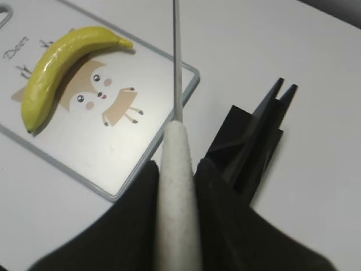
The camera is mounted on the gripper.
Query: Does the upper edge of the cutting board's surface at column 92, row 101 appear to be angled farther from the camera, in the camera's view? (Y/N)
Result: Y
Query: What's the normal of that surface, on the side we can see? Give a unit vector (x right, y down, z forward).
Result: (0.02, -0.27, -0.96)
